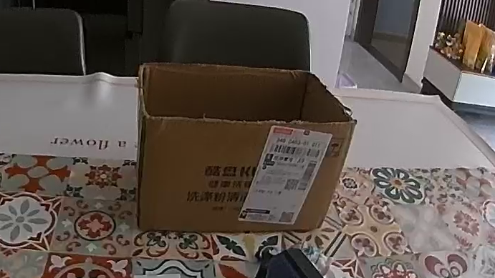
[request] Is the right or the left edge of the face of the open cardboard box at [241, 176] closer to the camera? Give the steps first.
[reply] Normal (right, down, forward): [0.20, 0.52, -0.83]
Result: the left edge
